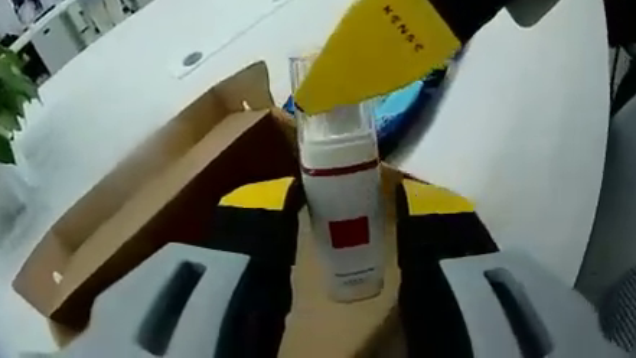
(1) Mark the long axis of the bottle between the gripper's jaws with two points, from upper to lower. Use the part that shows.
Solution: (x=333, y=105) and (x=360, y=300)
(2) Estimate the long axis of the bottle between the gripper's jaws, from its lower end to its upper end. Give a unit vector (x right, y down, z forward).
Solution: [-0.13, -0.87, -0.47]
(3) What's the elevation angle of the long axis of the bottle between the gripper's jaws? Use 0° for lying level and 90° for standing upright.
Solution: 59 degrees
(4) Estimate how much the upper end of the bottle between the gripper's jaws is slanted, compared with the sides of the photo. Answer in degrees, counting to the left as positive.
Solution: 8
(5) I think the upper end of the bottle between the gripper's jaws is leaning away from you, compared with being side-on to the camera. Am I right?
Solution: no
